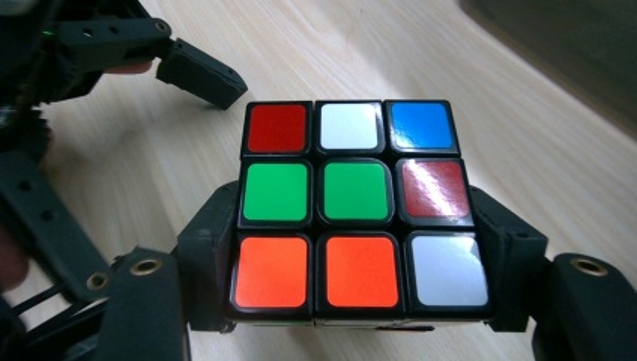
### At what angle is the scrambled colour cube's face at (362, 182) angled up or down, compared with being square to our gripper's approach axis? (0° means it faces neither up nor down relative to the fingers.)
Up by 42 deg

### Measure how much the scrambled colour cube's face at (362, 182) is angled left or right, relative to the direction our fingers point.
Left by 1 deg

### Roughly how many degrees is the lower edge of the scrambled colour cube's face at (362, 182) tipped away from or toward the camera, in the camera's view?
Toward the camera by 24 deg

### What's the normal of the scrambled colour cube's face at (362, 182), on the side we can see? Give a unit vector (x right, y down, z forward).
[0.00, -0.41, -0.91]

